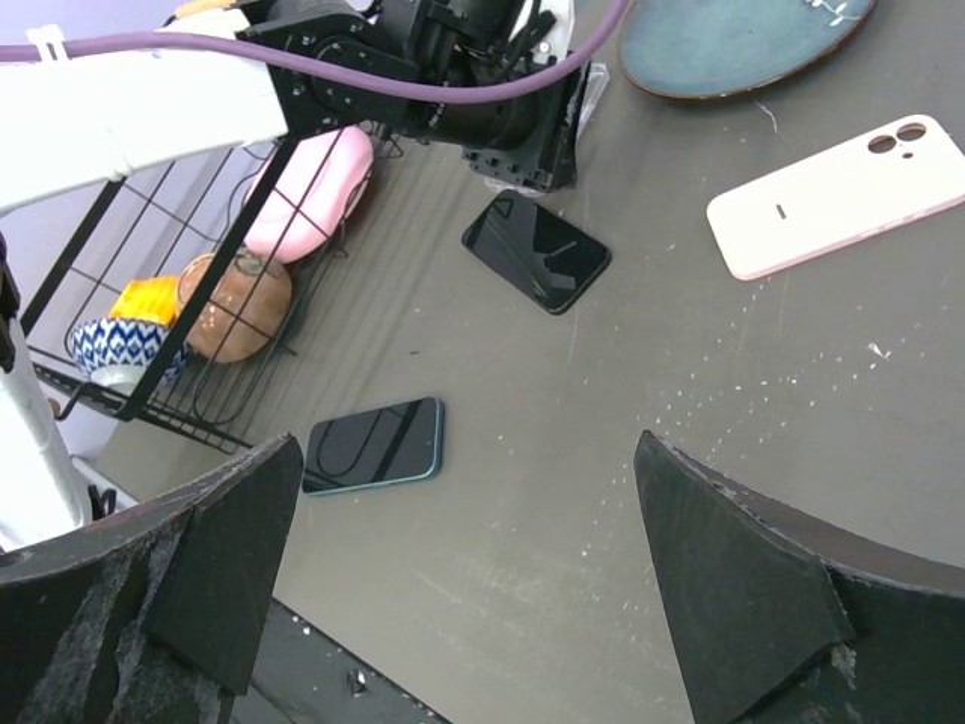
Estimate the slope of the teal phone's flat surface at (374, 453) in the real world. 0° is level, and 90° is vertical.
1°
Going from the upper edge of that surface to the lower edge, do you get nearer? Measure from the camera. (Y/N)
Y
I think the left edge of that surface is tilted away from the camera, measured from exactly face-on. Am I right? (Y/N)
Y
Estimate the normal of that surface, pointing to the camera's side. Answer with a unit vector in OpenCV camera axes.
(-0.49, -0.42, -0.77)
